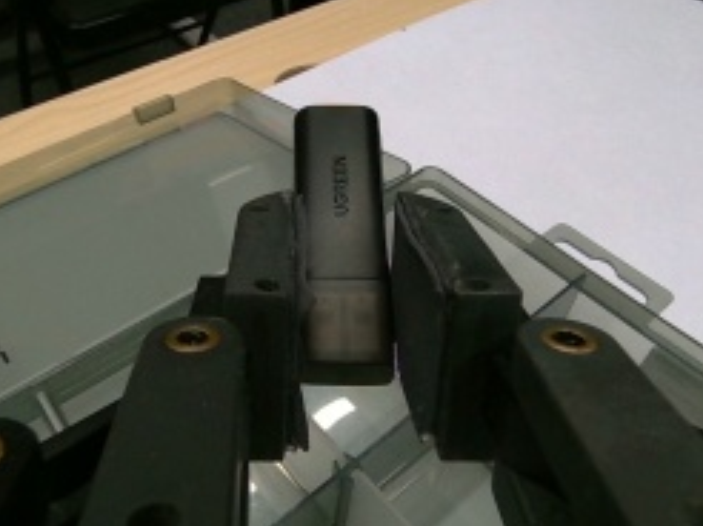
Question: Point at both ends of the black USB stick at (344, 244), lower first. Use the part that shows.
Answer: (357, 383) and (332, 105)

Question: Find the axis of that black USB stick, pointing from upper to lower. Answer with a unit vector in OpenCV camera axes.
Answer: (0.09, 0.90, -0.43)

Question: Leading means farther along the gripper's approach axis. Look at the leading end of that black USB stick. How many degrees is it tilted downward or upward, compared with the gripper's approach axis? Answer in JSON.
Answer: {"direction": "up", "degrees": 45}

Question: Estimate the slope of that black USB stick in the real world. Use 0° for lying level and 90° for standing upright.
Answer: 17 degrees.

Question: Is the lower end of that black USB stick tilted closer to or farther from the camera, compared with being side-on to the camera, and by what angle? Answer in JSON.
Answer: {"direction": "closer", "degrees": 29}

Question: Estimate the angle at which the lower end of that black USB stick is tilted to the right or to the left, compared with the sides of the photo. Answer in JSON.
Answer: {"direction": "right", "degrees": 5}

